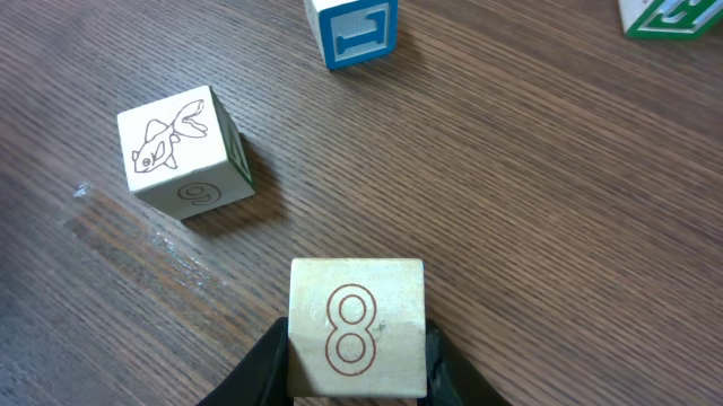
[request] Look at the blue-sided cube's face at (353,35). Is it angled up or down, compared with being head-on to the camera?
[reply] Down
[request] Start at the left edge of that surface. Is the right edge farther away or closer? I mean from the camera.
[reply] Farther away
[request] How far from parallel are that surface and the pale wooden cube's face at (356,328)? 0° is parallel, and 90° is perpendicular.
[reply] 85°
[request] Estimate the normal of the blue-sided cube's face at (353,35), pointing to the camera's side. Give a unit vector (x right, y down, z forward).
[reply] [0.31, 0.89, -0.33]
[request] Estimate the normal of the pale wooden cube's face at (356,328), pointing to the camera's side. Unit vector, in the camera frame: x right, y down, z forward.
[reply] [-0.01, -0.25, -0.97]
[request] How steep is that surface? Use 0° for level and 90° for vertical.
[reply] 4°
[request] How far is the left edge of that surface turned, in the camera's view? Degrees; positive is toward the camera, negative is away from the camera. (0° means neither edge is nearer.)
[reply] -1
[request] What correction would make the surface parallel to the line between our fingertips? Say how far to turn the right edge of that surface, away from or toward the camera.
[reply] Turn it 1° away from the camera
